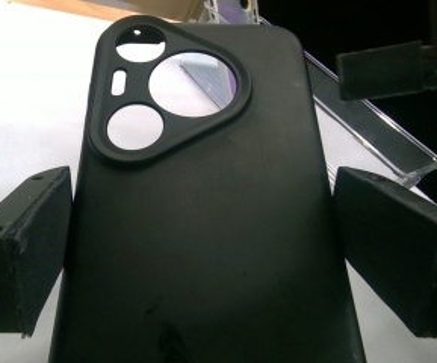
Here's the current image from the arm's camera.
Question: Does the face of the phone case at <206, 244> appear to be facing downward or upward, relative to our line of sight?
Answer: up

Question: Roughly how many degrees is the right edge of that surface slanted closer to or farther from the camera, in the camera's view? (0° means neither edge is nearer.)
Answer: farther by 5°

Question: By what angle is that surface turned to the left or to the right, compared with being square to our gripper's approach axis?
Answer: left by 1°

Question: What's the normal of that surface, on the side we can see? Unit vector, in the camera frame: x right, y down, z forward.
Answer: (0.12, -0.38, -0.92)

